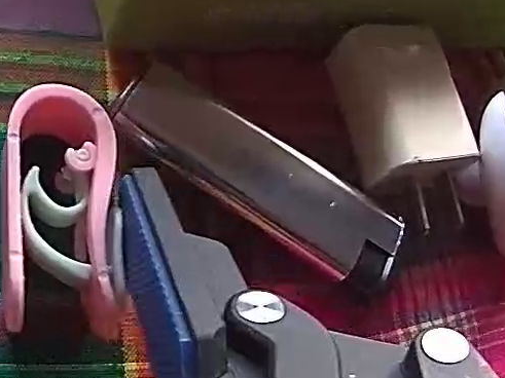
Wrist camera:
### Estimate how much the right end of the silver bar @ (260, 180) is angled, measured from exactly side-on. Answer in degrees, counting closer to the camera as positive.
-10

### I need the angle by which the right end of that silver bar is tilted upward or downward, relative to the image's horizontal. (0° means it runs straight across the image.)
33 deg down

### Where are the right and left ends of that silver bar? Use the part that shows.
(396, 269) and (122, 89)

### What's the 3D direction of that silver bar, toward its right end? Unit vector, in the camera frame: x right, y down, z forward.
(0.82, 0.54, 0.16)

